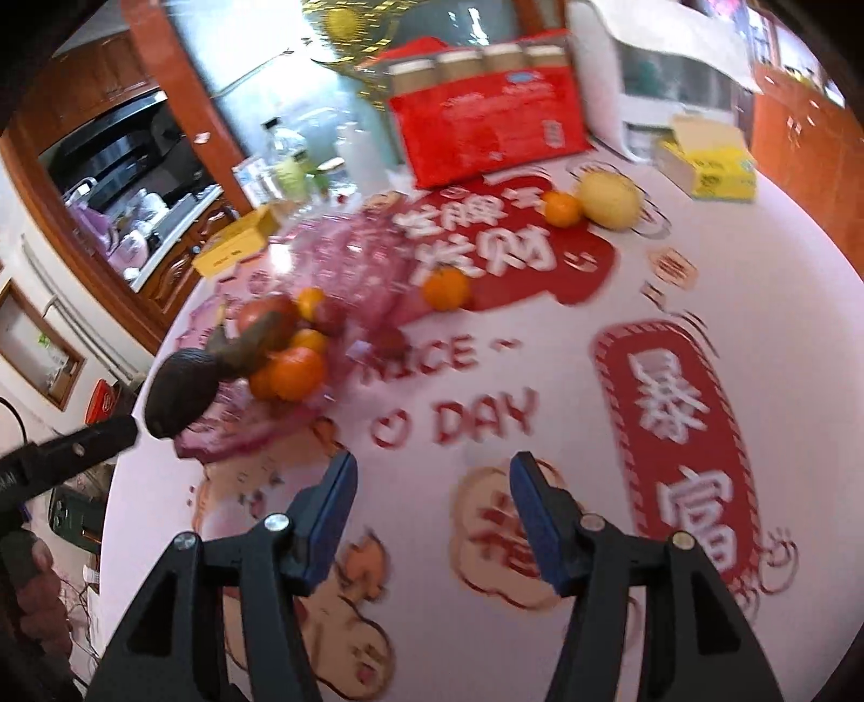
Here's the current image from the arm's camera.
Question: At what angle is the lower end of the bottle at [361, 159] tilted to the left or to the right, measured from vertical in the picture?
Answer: 29° right

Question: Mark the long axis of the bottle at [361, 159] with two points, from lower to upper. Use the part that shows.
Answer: [381, 194] and [342, 124]

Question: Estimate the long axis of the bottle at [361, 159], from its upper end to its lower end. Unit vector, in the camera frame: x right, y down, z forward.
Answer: (0.38, 0.63, 0.68)

